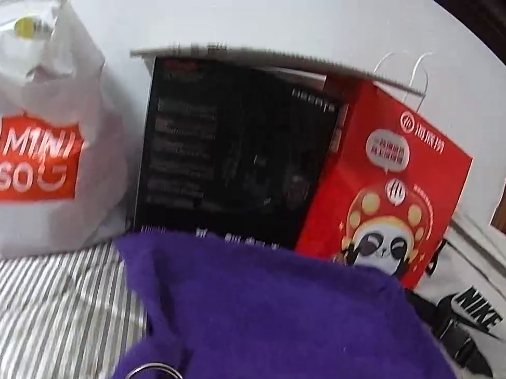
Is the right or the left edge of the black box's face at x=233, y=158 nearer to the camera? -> Left
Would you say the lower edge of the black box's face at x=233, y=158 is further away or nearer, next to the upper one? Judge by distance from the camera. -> Further away
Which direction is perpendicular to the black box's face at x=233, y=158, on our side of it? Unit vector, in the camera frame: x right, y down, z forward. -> (0.26, 0.30, -0.92)
